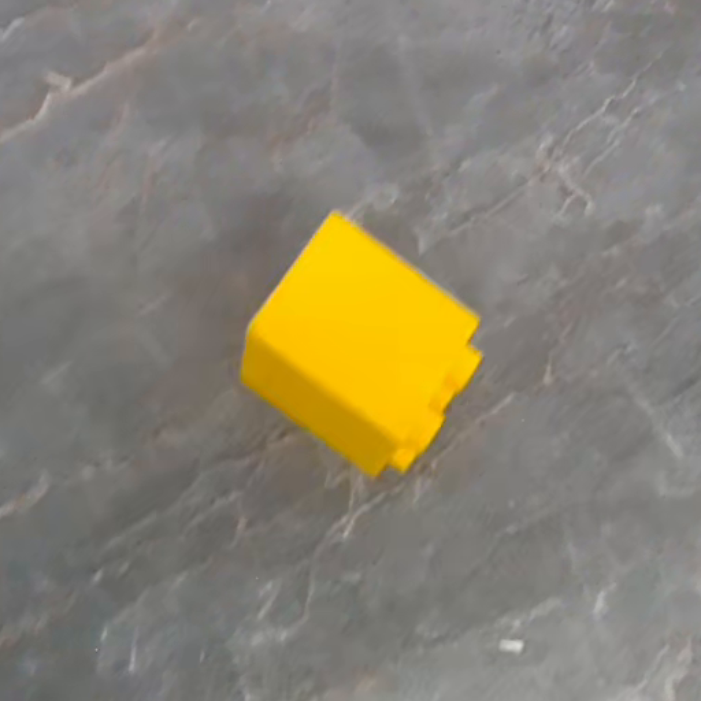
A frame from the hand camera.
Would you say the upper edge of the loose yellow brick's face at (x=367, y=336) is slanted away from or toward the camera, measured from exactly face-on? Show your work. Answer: Normal (right, down, forward): (0.15, -0.30, -0.94)
Result: Away.
